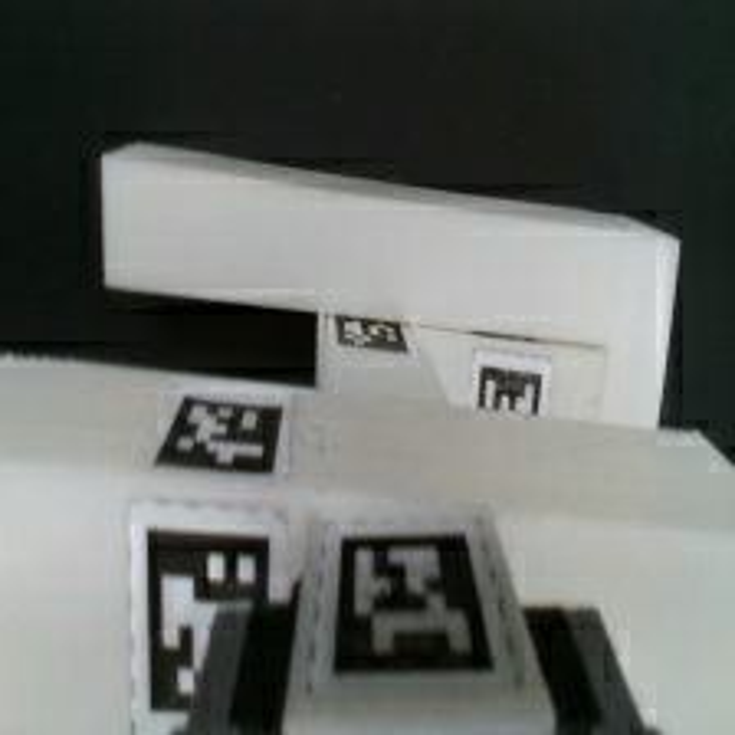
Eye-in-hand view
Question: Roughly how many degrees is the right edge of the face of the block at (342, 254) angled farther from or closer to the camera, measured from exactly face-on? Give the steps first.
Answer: Normal (right, down, forward): (0.11, 0.26, -0.96)
Result: Farther by 4 deg

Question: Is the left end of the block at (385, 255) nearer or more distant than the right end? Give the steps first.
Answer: Ends: left (102, 213); right (674, 296)
Axis, right to left (right, down, forward): (-0.99, -0.06, -0.13)
Result: Nearer

